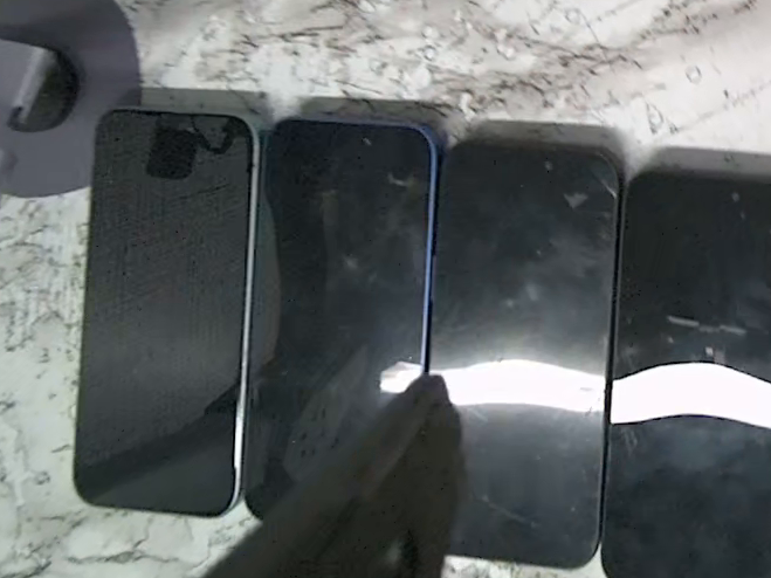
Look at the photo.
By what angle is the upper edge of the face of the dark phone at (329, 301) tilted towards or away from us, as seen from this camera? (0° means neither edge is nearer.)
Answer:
19° towards
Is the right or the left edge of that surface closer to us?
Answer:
right
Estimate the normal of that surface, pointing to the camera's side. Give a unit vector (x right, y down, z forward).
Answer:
x=-0.49, y=0.27, z=-0.83
